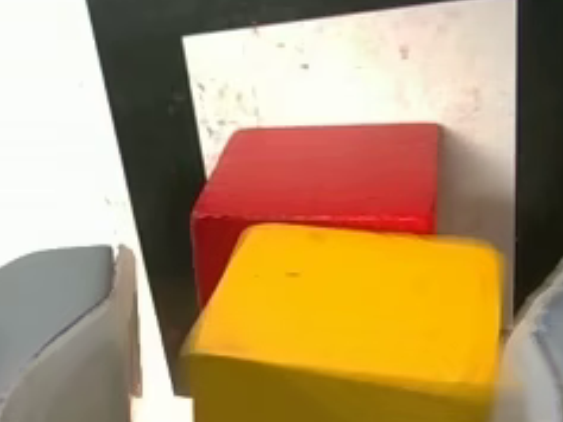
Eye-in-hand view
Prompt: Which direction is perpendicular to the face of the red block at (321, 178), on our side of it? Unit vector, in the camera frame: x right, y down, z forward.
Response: (-0.07, -0.88, -0.46)

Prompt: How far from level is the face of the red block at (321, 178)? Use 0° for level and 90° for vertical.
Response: 88°

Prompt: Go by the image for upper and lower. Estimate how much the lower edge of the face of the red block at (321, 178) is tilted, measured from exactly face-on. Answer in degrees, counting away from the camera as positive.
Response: -64

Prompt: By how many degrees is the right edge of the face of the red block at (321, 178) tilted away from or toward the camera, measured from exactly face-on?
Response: Toward by 7°

